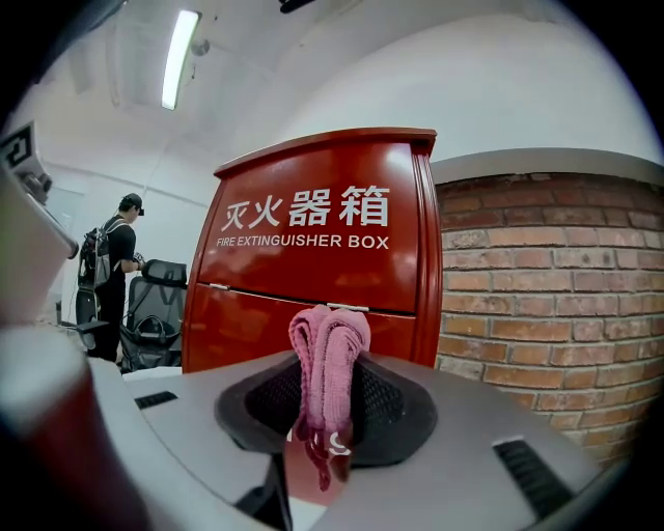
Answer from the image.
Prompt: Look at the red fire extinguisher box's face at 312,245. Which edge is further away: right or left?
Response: left

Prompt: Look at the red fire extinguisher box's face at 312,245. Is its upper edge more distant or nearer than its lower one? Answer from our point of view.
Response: more distant

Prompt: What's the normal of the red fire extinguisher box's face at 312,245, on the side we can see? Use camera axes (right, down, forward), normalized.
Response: (-0.24, -0.20, -0.95)

